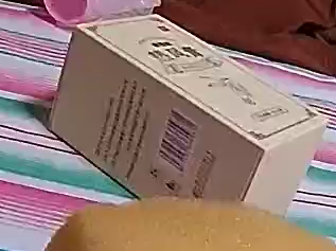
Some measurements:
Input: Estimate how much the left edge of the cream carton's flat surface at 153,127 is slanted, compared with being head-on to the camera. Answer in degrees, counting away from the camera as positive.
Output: 40
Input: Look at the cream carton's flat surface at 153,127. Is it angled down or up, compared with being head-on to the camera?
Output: down
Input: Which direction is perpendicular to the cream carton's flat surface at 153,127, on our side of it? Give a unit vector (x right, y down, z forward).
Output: (-0.62, 0.20, -0.76)
